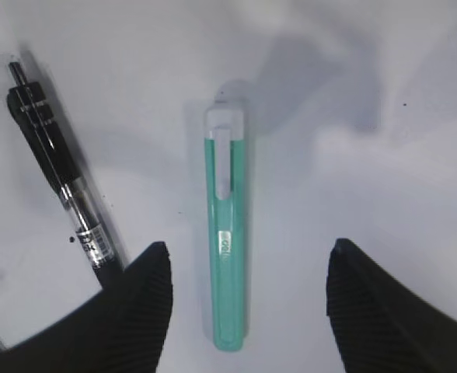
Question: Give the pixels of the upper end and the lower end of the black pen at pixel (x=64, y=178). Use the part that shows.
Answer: (x=8, y=63) and (x=114, y=281)

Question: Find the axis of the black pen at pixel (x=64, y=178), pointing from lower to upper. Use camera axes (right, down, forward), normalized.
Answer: (-0.29, -0.89, -0.36)

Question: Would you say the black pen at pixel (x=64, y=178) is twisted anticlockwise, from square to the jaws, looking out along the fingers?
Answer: Yes

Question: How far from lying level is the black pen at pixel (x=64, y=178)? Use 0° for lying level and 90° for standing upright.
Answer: 1°

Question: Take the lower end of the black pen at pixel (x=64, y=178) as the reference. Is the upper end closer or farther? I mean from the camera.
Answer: Closer

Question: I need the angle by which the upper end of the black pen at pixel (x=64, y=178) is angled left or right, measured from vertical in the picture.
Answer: Left by 26°

